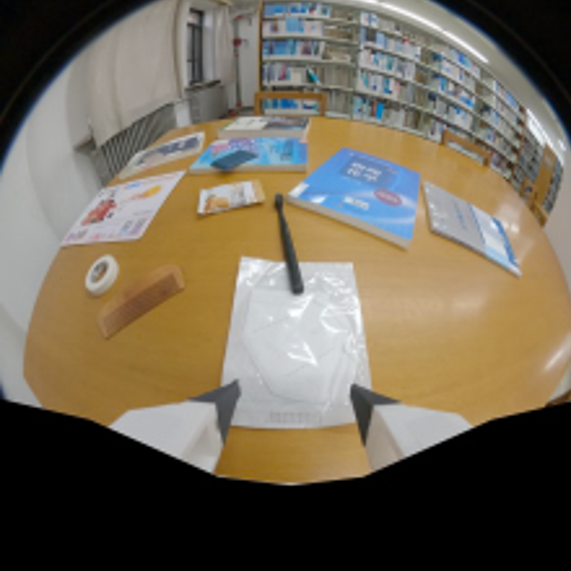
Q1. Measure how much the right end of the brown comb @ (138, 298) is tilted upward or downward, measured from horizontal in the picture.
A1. 35° upward

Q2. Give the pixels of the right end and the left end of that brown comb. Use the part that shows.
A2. (180, 271) and (99, 327)

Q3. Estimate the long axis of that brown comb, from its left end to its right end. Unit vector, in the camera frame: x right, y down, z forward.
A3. x=0.78, y=-0.52, z=0.35

